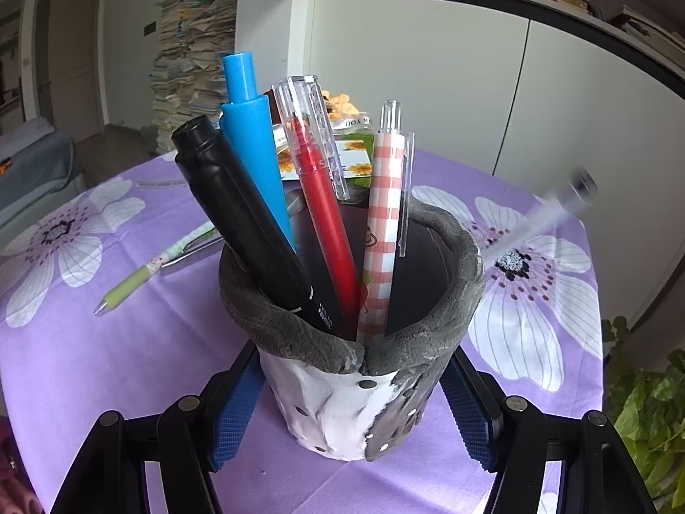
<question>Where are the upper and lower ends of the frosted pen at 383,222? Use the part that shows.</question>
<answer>393,100 and 369,344</answer>
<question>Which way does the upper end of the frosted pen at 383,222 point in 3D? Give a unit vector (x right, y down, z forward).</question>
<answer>(0.09, -0.99, -0.14)</answer>
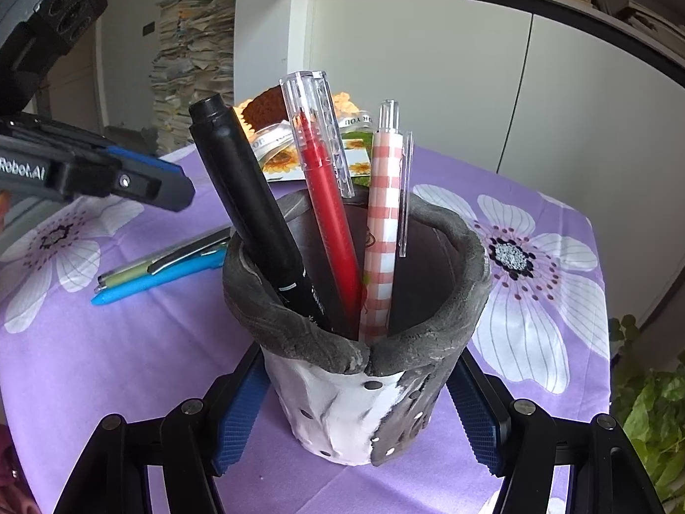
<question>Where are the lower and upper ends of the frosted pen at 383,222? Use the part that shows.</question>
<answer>372,344 and 390,100</answer>
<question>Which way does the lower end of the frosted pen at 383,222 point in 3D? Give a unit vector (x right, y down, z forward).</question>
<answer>(-0.05, 0.97, 0.24)</answer>
